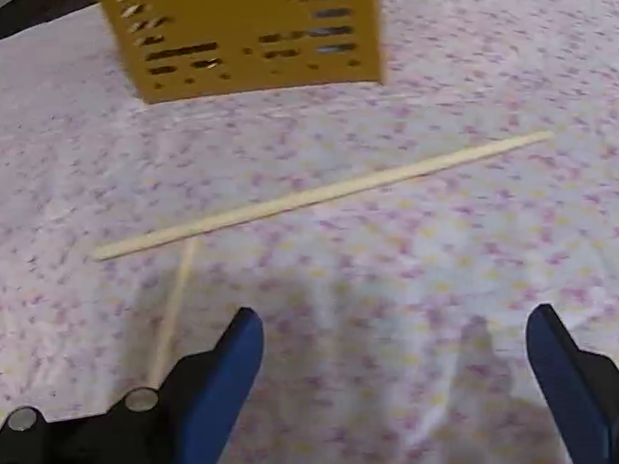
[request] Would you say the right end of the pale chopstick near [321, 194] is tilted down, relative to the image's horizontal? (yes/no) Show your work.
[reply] Ends: right [552, 134]; left [93, 256]
Result: no
